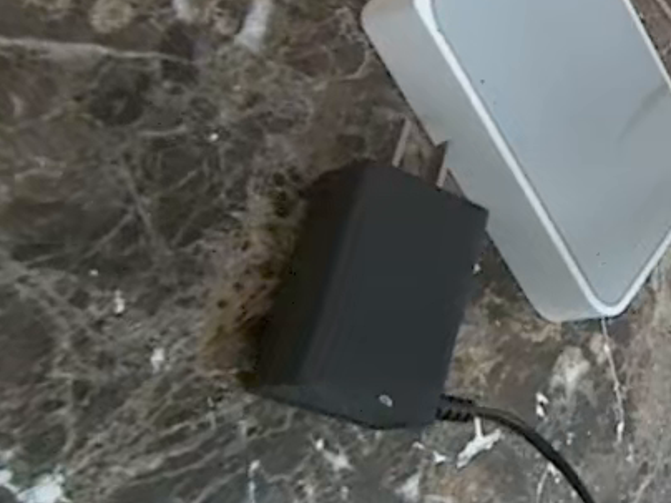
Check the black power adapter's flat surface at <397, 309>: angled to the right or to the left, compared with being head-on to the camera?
right

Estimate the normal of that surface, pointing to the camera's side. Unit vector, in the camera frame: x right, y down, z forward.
x=0.50, y=-0.09, z=-0.86

